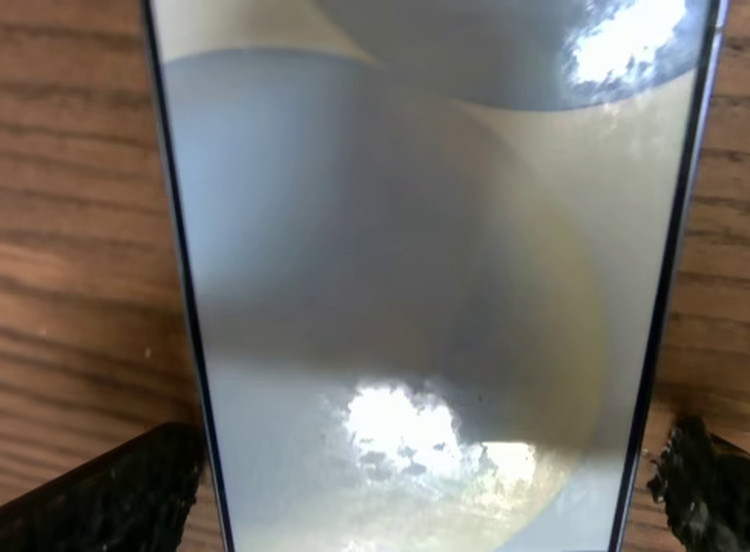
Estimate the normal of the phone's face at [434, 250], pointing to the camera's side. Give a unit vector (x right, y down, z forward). x=-0.14, y=0.36, z=-0.92
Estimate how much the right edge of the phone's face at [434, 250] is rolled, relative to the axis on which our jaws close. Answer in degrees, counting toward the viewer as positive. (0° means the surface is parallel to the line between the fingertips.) 1
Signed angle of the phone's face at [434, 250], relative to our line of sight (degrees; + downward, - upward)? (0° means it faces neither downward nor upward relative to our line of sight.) 18
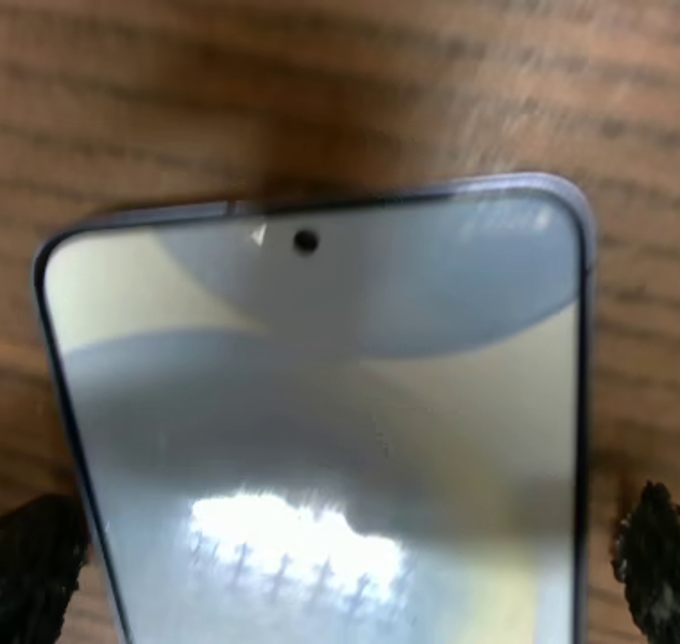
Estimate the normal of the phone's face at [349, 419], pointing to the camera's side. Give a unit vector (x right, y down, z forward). x=-0.01, y=0.26, z=-0.97
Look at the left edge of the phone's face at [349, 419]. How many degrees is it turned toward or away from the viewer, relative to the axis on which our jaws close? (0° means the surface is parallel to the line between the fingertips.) Toward by 1 deg
